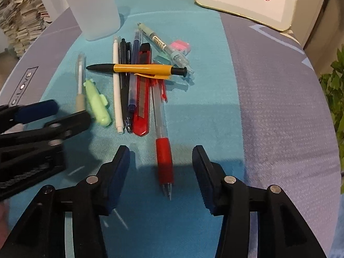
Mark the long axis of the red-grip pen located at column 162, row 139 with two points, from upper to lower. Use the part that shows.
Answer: column 156, row 79 and column 168, row 199
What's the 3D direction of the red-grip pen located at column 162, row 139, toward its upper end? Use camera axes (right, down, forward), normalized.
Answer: x=-0.13, y=-0.88, z=0.45
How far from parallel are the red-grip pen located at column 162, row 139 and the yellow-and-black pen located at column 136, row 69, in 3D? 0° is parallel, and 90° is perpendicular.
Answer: 66 deg.
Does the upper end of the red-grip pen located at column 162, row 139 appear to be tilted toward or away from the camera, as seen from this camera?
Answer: Away.
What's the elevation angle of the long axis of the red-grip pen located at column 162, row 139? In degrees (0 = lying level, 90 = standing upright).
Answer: 4 deg.
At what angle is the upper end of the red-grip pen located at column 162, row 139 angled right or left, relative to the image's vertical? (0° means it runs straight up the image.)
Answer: Left by 6 deg.
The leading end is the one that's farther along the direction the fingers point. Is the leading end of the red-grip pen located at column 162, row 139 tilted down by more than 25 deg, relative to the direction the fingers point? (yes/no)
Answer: No.
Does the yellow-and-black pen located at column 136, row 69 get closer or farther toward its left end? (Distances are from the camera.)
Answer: Farther.
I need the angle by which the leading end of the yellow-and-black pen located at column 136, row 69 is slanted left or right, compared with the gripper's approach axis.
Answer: Left by 68 deg.
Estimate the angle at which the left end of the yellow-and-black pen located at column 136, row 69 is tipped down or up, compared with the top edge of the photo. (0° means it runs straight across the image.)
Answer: Up by 4 deg.
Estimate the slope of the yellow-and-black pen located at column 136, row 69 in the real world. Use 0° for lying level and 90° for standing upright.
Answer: 6 deg.
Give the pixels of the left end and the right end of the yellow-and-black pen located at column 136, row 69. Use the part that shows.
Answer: column 86, row 67 and column 187, row 74
